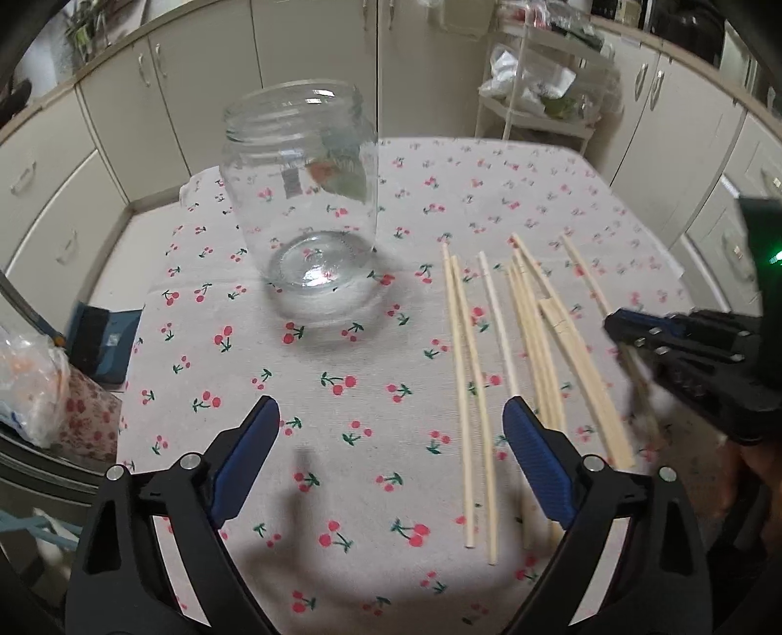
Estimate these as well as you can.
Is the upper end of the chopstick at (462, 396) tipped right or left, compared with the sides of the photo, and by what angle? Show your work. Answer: Ends: upper (443, 243); lower (468, 548)
Result: left by 5 degrees
